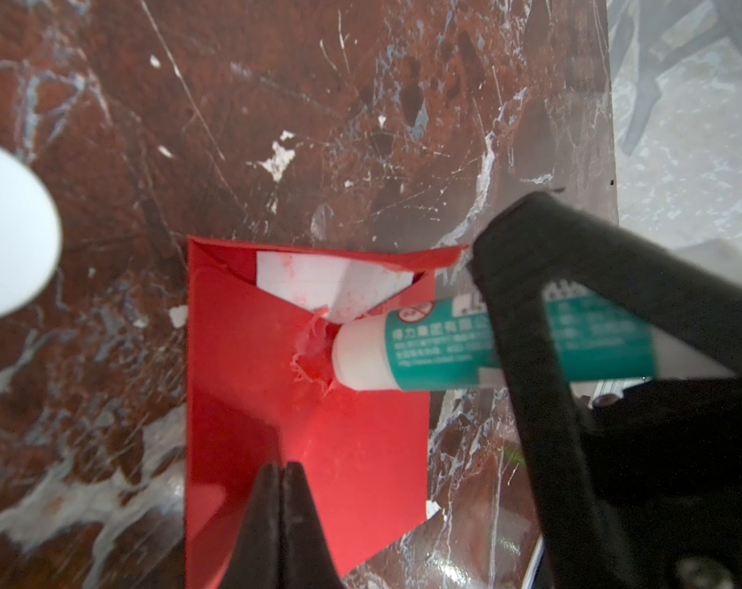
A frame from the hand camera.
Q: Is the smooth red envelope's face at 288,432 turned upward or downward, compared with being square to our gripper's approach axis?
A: Upward
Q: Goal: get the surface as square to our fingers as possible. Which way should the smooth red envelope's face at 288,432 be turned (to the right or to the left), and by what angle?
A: Turn it to the left by 37°
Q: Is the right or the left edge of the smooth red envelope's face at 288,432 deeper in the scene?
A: The right edge
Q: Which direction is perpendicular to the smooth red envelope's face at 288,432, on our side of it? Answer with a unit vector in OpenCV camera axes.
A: x=0.77, y=0.05, z=-0.64
